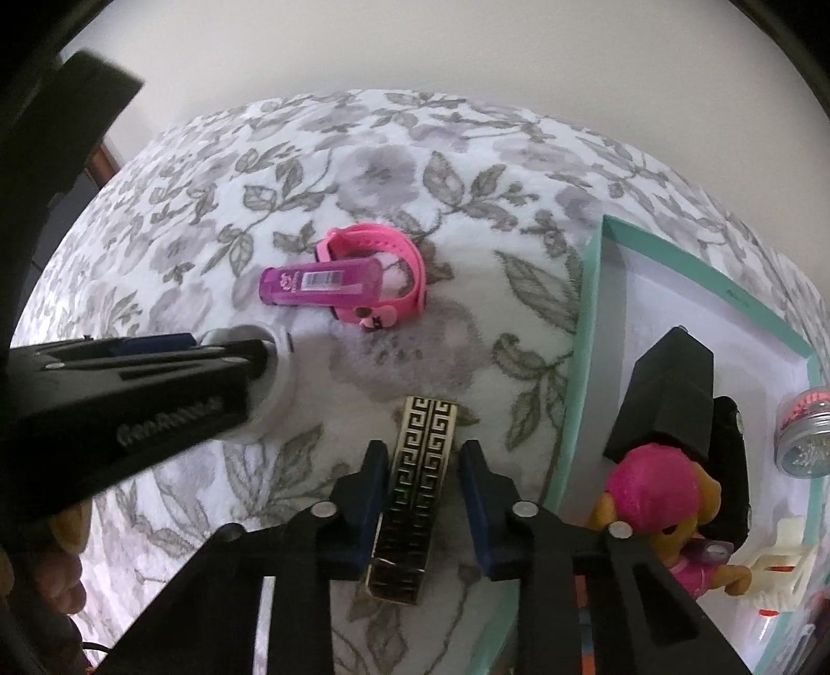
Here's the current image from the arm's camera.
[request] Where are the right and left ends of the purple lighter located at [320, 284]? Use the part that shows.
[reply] [382, 283] and [259, 288]
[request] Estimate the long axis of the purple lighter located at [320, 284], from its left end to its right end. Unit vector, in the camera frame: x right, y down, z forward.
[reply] x=0.86, y=0.10, z=-0.50
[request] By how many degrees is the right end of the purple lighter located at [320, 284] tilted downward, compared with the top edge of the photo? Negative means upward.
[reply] -2
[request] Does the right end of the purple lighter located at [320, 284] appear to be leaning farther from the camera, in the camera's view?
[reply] No.
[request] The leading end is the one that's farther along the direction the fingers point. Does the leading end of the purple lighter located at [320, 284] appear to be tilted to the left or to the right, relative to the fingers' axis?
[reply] Left.
